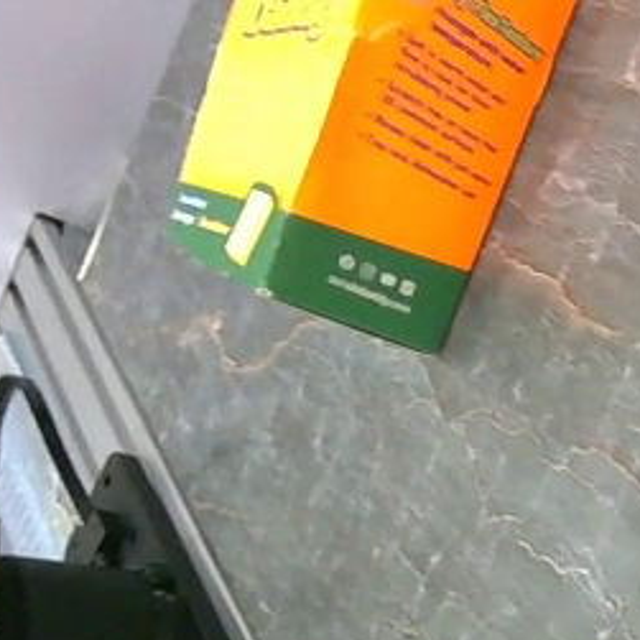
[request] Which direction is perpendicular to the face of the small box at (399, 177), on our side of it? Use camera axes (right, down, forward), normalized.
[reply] [0.45, 0.27, -0.85]
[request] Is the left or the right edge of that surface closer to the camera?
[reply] Left.
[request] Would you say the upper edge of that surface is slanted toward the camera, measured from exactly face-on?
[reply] Yes.
